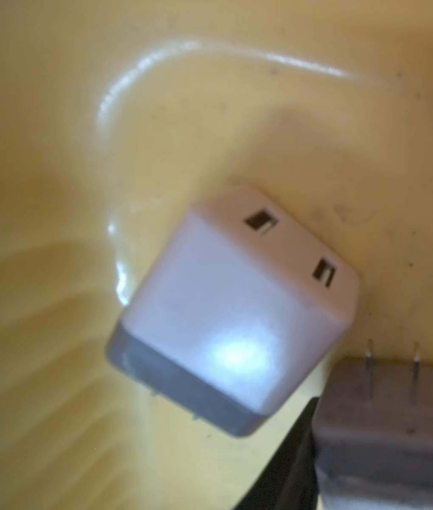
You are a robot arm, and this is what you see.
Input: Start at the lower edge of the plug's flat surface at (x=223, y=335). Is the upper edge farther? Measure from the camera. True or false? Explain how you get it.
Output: Normal (right, down, forward): [-0.47, 0.30, -0.83]
Result: false
